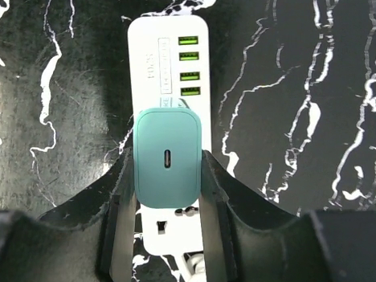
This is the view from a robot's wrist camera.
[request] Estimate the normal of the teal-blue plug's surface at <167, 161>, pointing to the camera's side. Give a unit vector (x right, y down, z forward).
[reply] [0.05, 0.23, -0.97]
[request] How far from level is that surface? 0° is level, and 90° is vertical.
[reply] 7°
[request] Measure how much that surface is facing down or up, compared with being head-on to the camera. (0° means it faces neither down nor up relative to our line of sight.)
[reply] 17° down
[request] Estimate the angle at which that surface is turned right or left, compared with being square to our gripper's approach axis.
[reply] 0°
